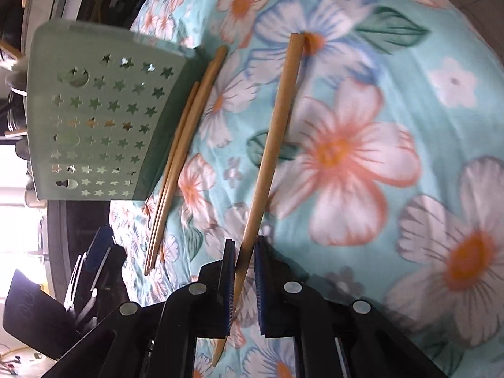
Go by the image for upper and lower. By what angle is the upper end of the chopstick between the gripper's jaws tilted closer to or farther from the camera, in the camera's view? 16° closer to the camera
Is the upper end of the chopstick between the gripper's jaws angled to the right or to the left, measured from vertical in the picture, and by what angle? 14° to the right
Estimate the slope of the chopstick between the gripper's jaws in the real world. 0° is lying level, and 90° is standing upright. 3°
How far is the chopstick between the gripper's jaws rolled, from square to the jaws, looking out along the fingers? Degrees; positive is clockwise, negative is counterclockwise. 12
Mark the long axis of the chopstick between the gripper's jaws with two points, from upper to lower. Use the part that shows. <298, 33> and <230, 305>
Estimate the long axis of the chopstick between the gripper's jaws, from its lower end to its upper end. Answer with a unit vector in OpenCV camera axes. (0.23, -0.93, -0.28)
